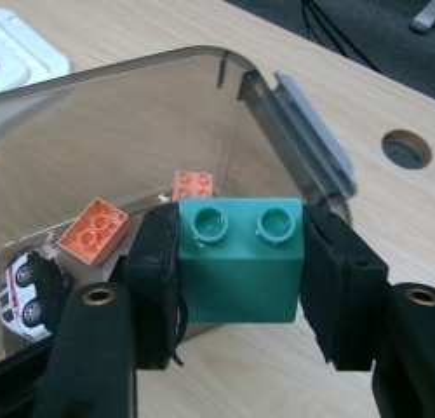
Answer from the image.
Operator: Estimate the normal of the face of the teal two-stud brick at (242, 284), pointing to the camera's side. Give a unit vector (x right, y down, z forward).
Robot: x=0.01, y=0.51, z=-0.86
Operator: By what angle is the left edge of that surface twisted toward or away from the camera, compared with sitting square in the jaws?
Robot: away by 1 degree
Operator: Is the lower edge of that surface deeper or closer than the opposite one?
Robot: deeper
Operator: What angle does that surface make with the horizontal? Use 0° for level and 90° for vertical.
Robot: 60 degrees
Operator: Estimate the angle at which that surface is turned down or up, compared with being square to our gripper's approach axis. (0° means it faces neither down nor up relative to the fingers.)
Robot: down by 13 degrees
